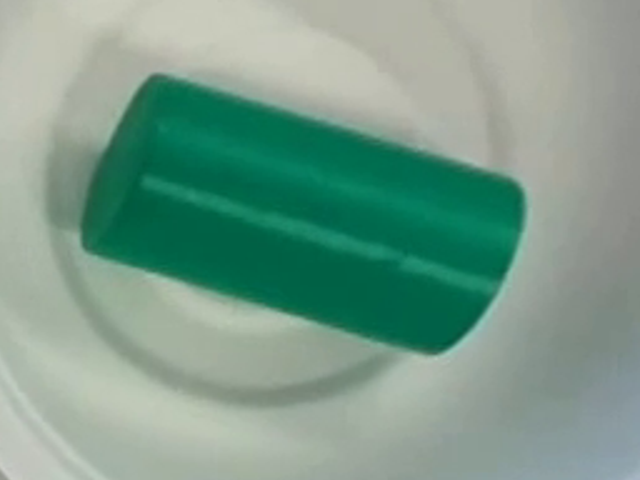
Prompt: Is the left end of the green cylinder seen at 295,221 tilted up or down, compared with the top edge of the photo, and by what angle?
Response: Up by 18°.

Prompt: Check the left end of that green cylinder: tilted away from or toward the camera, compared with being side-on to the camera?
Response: Toward the camera.

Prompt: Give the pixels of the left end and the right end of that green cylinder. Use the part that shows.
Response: 101,159 and 501,286

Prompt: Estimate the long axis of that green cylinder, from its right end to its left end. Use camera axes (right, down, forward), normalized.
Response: x=-0.89, y=-0.36, z=-0.30

